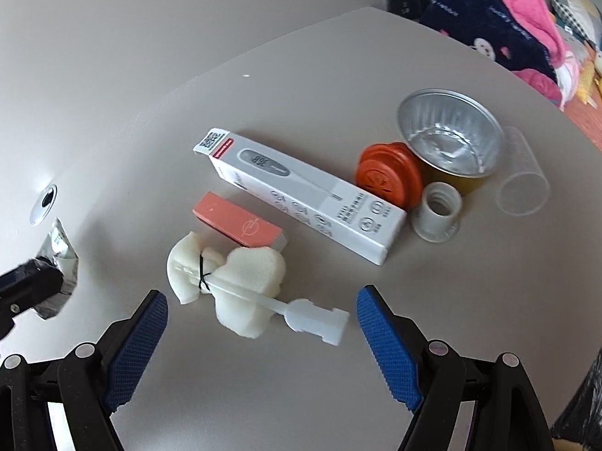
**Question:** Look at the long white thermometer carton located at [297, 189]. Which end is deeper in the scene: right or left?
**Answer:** left

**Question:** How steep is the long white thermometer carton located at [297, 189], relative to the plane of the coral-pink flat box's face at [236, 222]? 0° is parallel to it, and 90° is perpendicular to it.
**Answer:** 0 degrees

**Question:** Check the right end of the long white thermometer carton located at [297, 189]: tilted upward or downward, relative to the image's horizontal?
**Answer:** down

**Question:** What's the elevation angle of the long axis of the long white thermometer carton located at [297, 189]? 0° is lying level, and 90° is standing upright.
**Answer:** 0 degrees

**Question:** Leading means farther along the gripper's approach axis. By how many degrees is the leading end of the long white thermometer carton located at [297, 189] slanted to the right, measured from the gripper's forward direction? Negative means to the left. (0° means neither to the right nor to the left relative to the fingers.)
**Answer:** -51

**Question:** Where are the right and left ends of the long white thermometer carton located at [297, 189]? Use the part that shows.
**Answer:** [395, 241] and [197, 140]

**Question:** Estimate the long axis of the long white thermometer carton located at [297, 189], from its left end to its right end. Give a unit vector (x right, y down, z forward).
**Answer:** x=0.80, y=0.47, z=-0.38

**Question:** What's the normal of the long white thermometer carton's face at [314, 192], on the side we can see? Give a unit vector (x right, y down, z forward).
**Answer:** x=-0.17, y=-0.43, z=-0.88

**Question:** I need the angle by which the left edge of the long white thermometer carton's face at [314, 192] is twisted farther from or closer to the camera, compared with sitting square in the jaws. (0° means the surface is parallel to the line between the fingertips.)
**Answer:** farther by 17 degrees

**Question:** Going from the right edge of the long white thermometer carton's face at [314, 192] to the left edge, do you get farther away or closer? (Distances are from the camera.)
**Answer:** farther away

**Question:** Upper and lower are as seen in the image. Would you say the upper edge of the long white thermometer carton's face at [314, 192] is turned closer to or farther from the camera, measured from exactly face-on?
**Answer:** farther

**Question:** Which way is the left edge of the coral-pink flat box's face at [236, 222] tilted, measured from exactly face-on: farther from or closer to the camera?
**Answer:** farther

